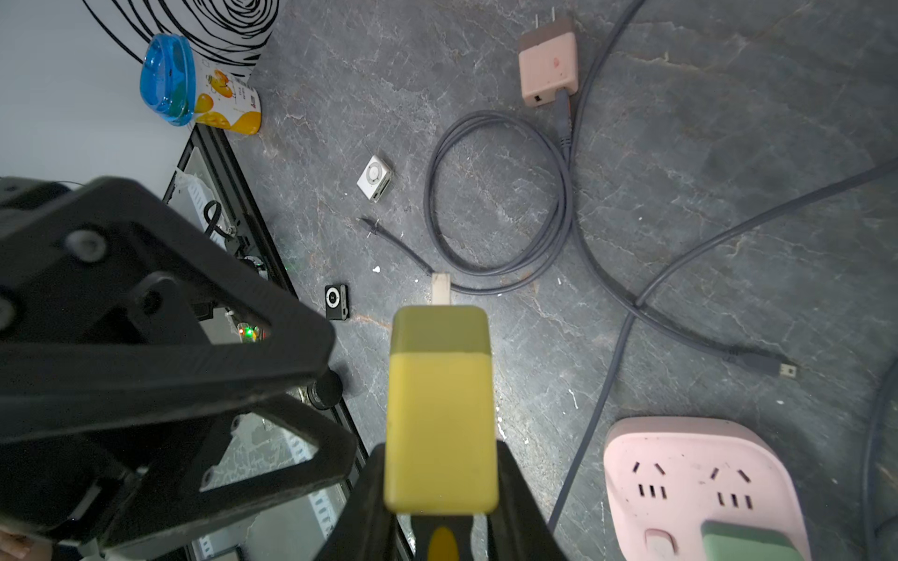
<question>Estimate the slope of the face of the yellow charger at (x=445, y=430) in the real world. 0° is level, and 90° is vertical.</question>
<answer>38°</answer>
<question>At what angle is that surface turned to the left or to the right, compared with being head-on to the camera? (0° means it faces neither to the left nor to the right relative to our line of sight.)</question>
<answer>2° right</answer>
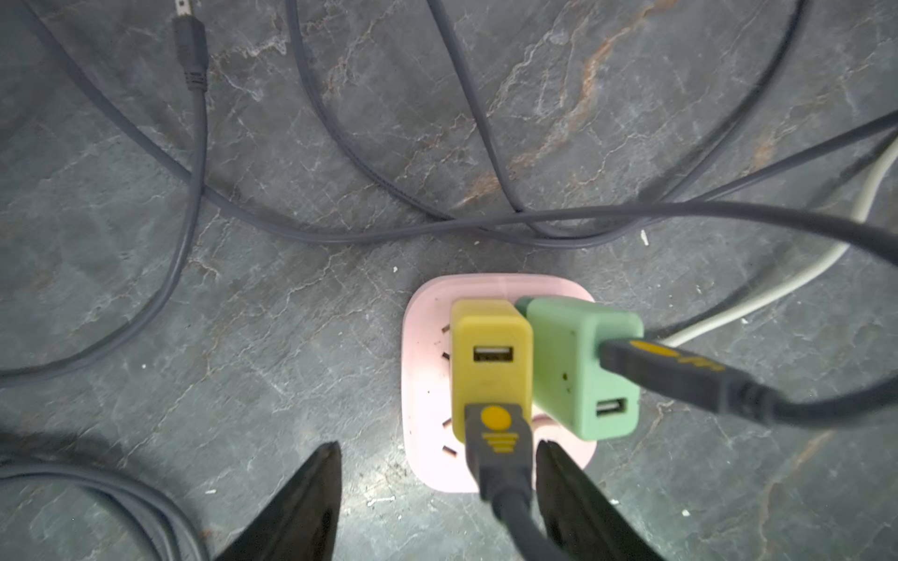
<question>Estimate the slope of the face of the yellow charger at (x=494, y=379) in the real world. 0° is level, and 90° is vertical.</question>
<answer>9°</answer>
